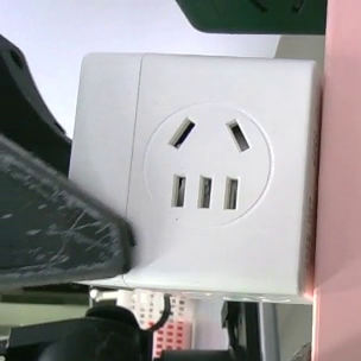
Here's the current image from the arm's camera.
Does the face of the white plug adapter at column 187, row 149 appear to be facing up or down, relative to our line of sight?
up
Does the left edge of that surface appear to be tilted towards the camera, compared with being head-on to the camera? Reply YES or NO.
NO
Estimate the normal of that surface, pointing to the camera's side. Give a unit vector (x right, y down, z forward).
(-0.41, -0.27, -0.87)
